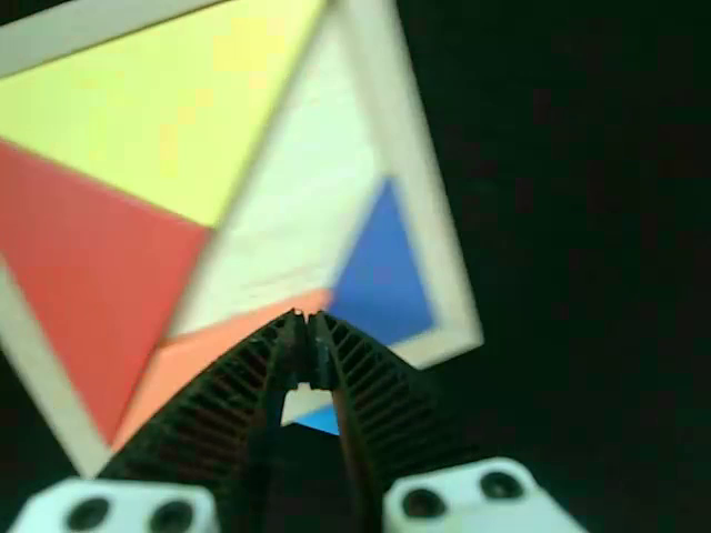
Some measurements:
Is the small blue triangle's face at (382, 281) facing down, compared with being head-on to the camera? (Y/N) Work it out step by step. Normal (right, down, forward): (0.17, 0.24, -0.96)
Result: Y
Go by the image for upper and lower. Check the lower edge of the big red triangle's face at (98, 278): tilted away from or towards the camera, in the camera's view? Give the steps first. Normal (right, down, forward): (0.18, 0.23, -0.96)
Result: Away.
